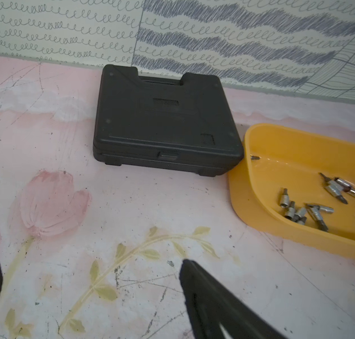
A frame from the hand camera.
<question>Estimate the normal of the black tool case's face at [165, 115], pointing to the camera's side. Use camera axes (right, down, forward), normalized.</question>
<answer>[0.39, -0.49, -0.78]</answer>
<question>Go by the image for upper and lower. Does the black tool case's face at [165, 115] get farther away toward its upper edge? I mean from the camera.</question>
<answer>Yes</answer>
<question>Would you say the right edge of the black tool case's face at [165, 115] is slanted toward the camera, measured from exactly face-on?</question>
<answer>No</answer>
